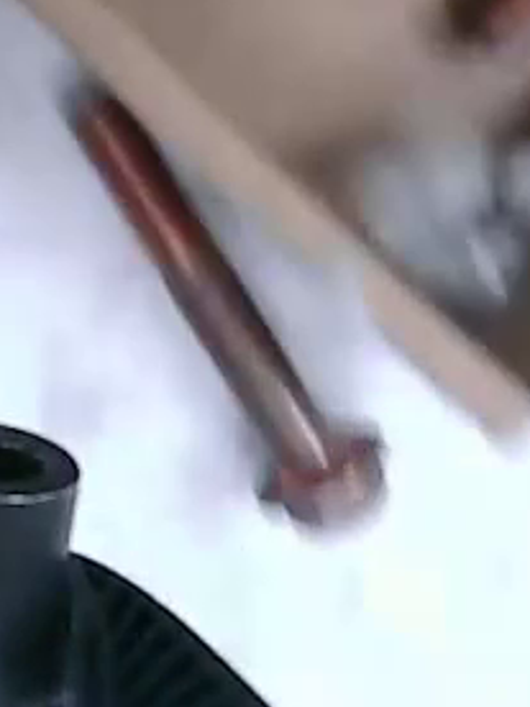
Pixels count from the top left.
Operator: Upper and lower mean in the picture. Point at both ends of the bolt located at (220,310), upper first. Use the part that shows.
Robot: (90,93) and (350,524)
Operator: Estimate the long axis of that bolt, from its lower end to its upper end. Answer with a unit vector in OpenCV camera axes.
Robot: (-0.50, -0.83, -0.26)
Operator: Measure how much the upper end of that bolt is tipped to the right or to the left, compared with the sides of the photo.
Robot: To the left by 31 deg
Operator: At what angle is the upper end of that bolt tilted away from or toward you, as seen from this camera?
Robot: Toward me by 13 deg
